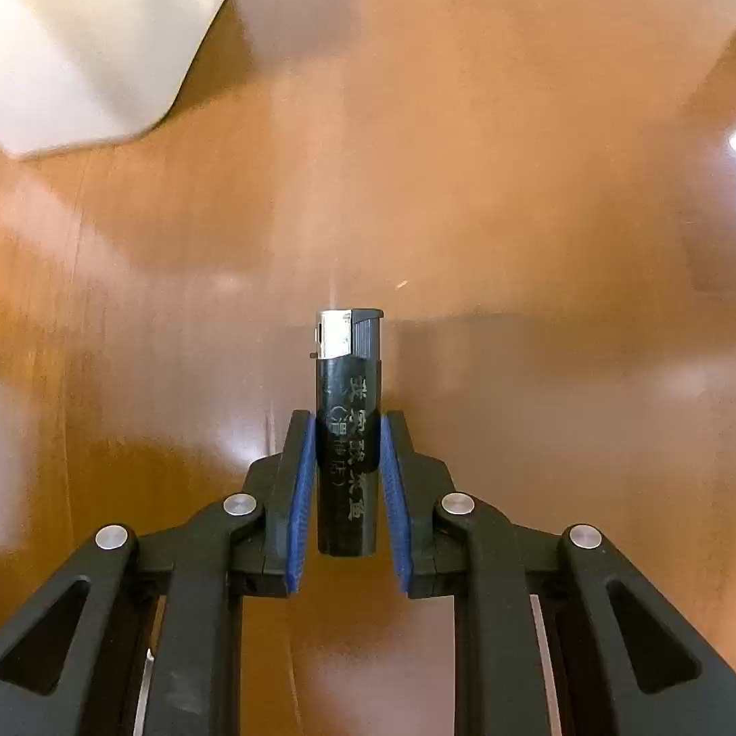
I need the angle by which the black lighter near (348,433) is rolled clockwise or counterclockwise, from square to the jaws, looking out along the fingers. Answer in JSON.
{"direction": "none", "degrees": 0}
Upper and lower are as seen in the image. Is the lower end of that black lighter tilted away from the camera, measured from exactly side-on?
yes
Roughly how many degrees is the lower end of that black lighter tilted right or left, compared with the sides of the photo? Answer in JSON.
{"direction": "left", "degrees": 1}
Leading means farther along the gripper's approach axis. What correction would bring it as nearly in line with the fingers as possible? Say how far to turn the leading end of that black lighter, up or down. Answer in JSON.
{"turn": "down", "degrees": 74}
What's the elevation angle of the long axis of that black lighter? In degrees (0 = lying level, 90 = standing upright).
13 degrees
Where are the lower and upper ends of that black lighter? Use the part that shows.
(347,556) and (349,309)
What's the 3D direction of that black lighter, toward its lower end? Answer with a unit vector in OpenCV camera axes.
x=-0.01, y=0.99, z=0.10
